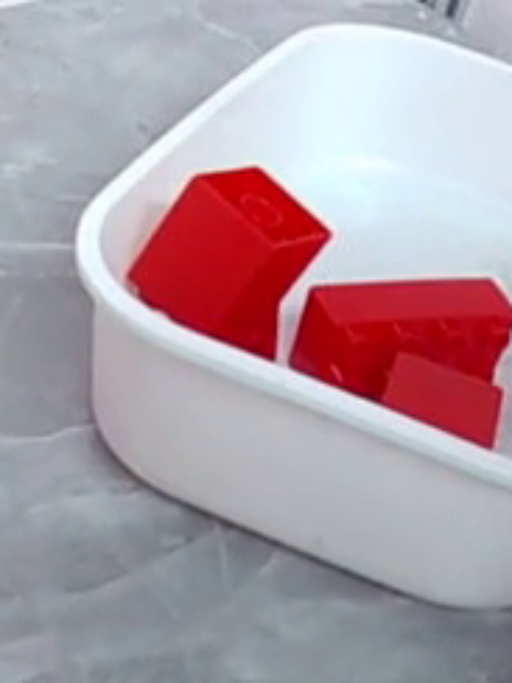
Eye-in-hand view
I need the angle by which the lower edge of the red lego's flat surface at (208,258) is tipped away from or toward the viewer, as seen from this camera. Away by 6 deg.
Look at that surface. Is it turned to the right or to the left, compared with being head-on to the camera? Left.
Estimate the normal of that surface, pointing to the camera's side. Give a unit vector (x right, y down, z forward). (-0.52, 0.14, -0.84)
